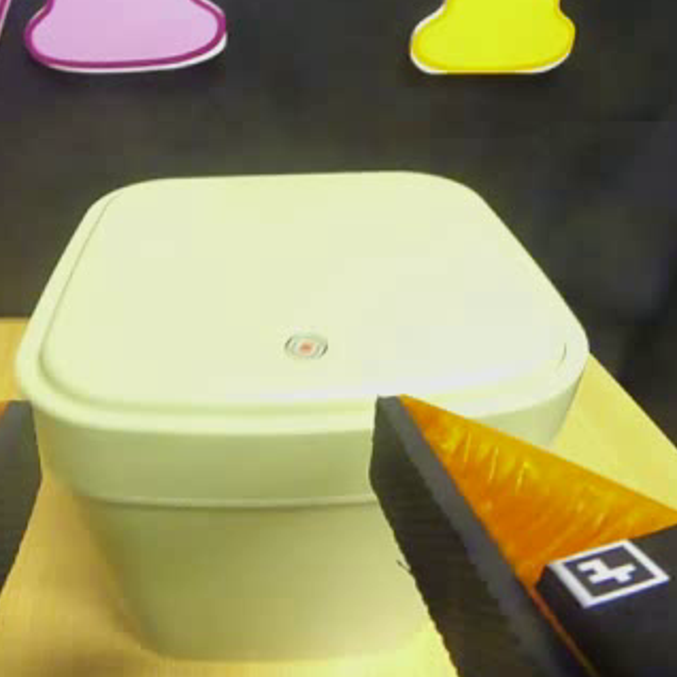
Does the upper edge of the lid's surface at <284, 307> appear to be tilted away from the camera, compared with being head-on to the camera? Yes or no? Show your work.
Normal (right, down, forward): (0.05, -0.78, -0.62)
Result: yes

